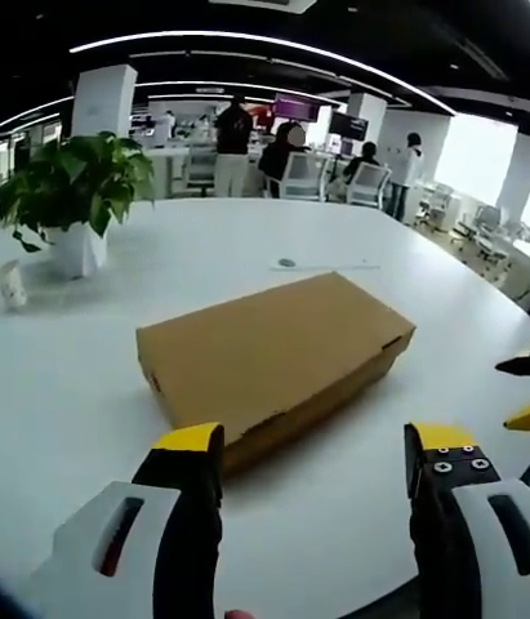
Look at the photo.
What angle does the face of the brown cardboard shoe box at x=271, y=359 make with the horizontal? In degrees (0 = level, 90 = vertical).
2 degrees
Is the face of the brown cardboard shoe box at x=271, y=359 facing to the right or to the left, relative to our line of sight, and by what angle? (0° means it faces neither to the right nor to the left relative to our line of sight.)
6 degrees right
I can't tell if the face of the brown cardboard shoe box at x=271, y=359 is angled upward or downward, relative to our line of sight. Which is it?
up
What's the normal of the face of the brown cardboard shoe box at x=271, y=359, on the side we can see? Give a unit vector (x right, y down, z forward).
x=0.08, y=-0.78, z=-0.62
